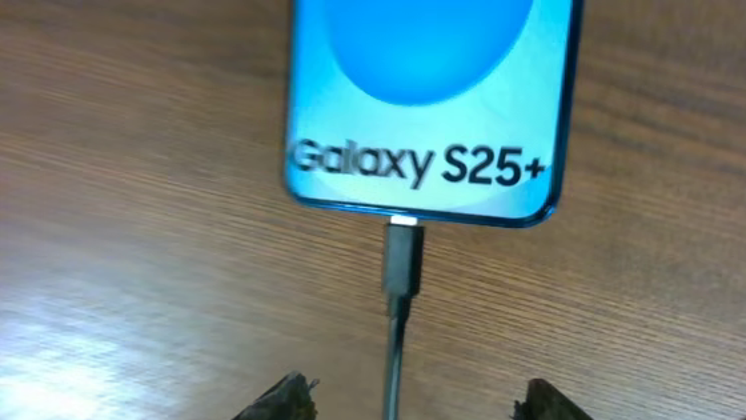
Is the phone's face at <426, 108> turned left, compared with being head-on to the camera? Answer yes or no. yes
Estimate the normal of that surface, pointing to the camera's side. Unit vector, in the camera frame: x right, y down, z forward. (-0.41, 0.03, -0.91)
